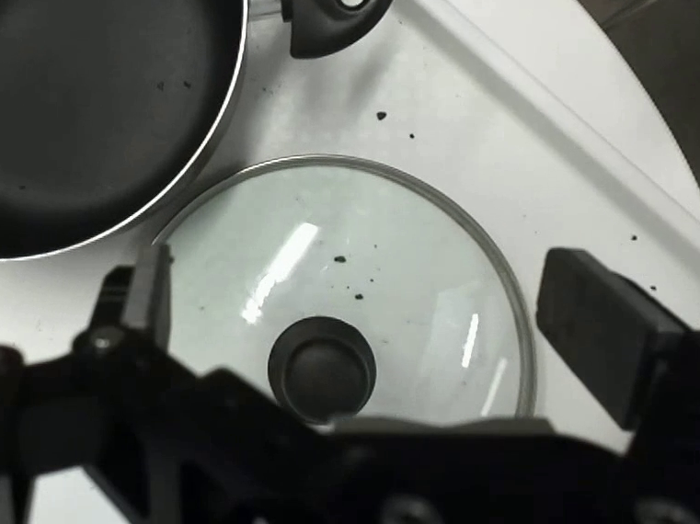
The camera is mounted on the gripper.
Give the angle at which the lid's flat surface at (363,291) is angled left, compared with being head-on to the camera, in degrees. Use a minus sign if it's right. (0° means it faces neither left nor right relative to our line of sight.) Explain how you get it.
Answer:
Normal (right, down, forward): (0.08, 0.06, -1.00)
Result: -5
